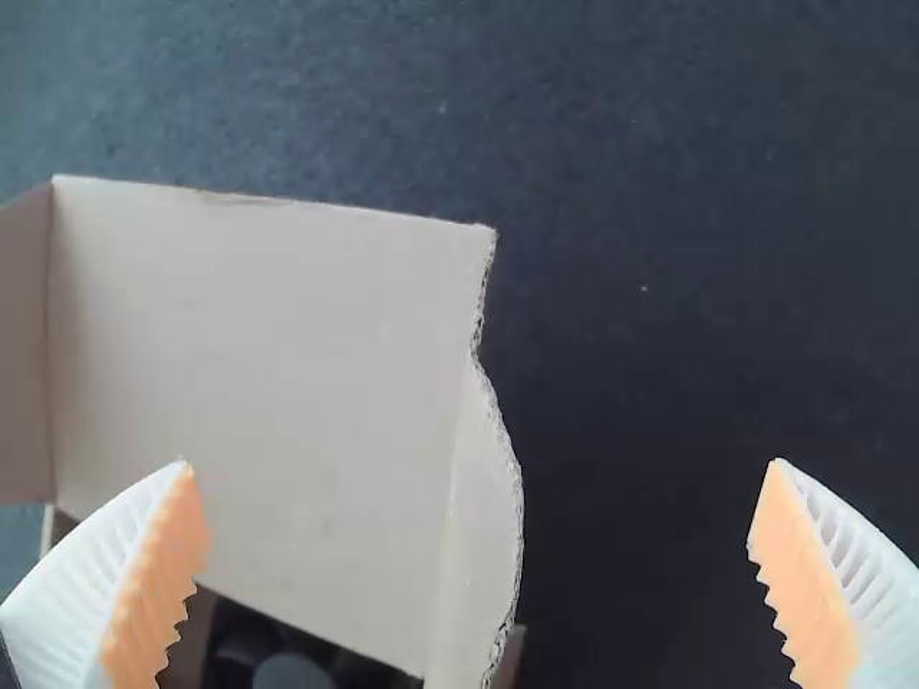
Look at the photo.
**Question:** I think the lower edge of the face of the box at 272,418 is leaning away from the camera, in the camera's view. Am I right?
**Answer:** yes

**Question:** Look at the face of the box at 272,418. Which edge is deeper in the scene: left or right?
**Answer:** left

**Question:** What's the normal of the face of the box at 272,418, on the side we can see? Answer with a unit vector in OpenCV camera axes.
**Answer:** x=-0.39, y=0.17, z=-0.91

